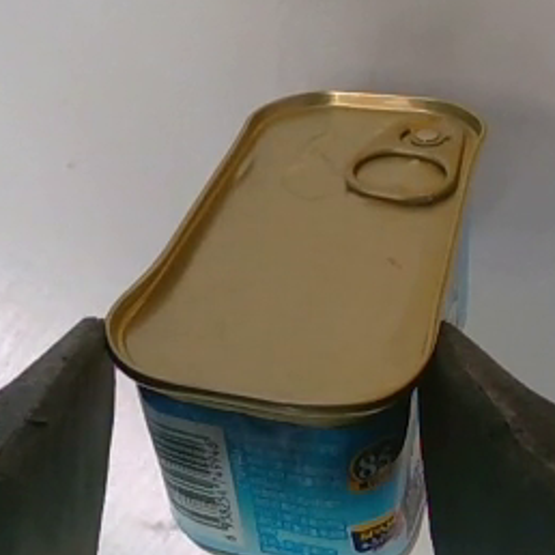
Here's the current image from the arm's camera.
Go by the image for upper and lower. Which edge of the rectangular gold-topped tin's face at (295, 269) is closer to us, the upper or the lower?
Lower
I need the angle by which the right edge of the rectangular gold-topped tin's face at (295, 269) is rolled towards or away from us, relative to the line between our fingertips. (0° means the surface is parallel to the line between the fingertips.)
Towards by 5 degrees
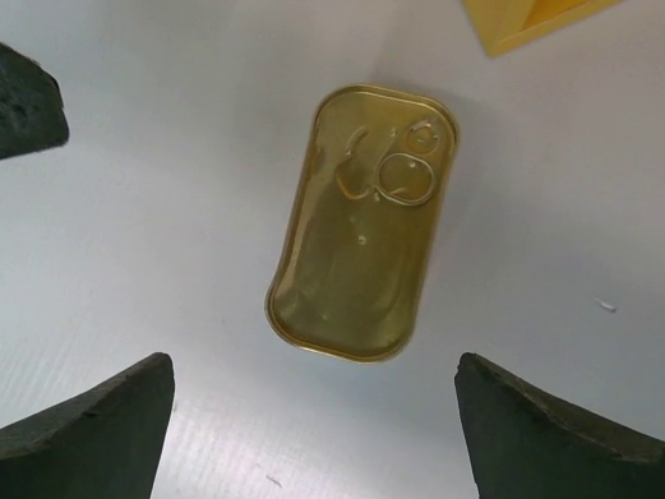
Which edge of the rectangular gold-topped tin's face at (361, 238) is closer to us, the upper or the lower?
Lower
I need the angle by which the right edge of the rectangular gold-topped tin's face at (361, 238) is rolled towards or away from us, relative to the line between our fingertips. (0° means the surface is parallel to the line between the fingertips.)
Towards by 7 degrees
